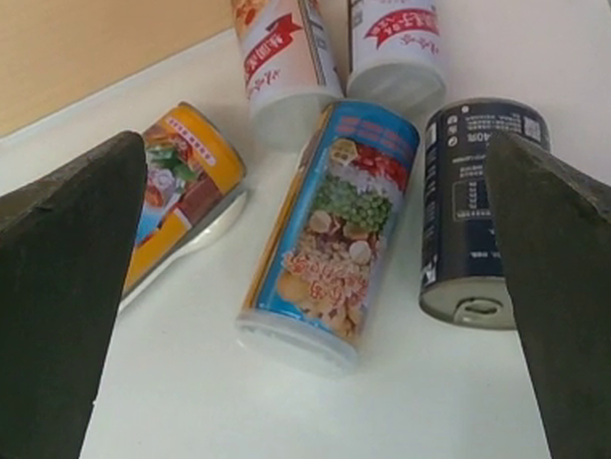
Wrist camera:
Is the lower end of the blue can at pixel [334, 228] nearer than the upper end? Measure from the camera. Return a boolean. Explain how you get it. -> Ends: lower [290, 362]; upper [375, 104]
Axis, upper to lower (right, down, forward): (-0.32, 0.88, -0.34)
Result: true
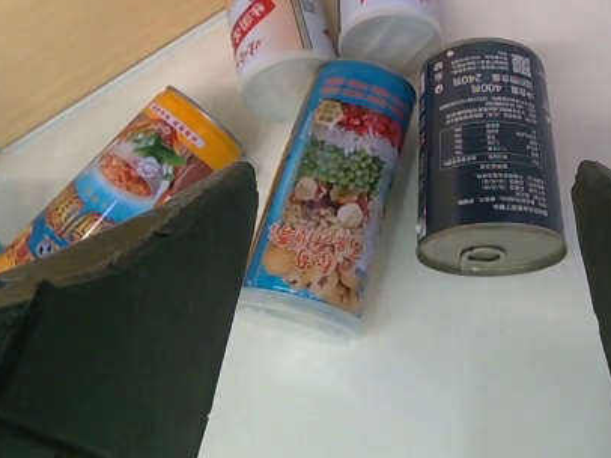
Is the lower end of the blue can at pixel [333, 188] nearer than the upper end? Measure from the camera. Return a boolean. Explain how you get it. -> Ends: lower [291, 320]; upper [373, 65]
Axis, upper to lower (right, down, forward): (-0.29, 0.92, -0.26)
Result: true
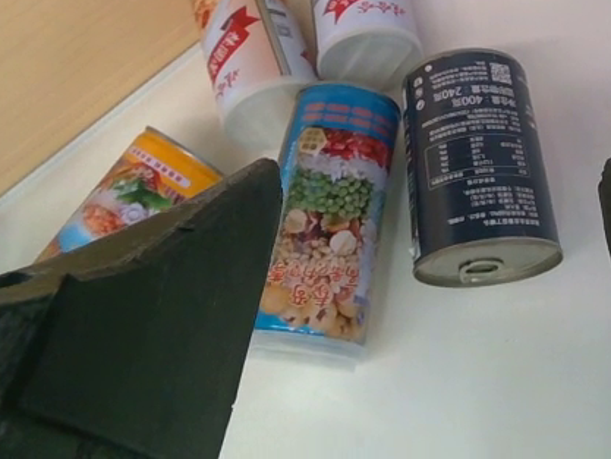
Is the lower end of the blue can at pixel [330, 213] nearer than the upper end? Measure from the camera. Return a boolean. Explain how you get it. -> Ends: lower [318, 354]; upper [341, 83]
Axis, upper to lower (right, down, forward): (-0.08, 0.96, -0.27)
Result: true
